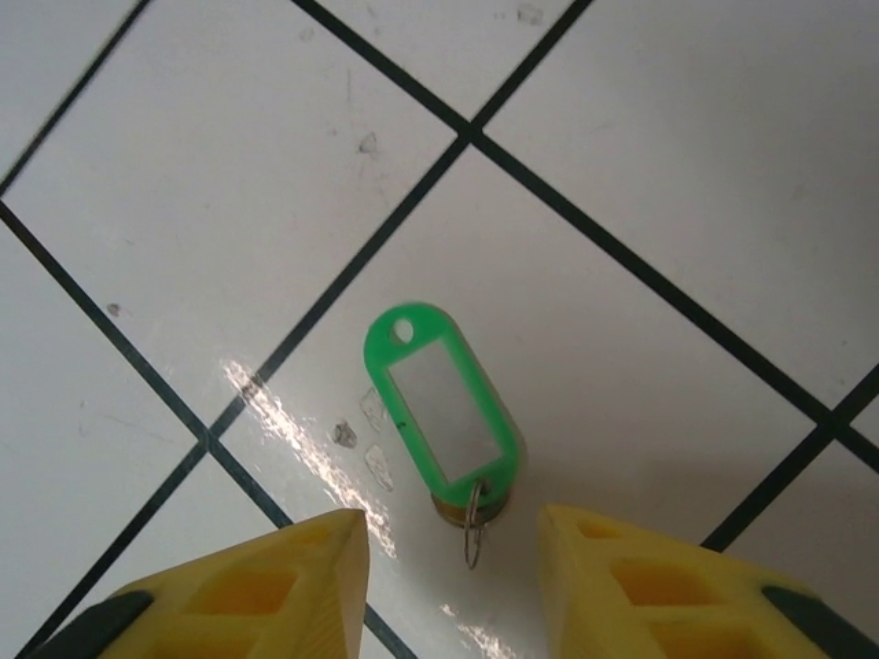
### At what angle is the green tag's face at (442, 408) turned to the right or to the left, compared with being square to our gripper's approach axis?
13° left

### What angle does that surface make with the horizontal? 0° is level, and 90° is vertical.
1°

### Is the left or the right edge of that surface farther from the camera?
Left

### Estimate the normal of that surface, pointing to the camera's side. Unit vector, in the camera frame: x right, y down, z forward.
[-0.20, -0.08, -0.98]

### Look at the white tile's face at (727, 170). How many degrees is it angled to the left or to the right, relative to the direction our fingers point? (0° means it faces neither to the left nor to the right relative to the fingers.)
13° left

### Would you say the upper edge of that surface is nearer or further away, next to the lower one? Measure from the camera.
Further away

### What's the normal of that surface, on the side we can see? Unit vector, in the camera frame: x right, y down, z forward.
[-0.21, -0.08, -0.97]

